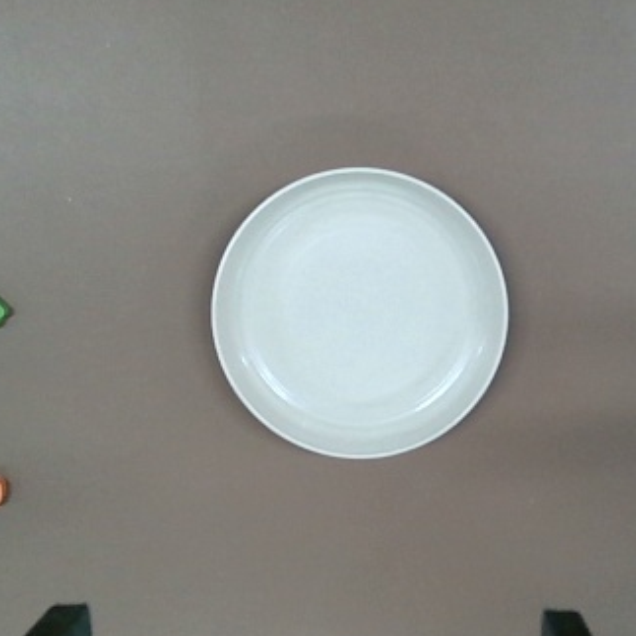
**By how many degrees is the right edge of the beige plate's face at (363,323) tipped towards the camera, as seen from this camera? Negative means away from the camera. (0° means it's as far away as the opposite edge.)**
0

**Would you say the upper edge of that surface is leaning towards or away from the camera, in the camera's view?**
towards the camera

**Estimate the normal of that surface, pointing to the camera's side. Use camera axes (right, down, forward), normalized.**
(-0.06, 0.19, -0.98)

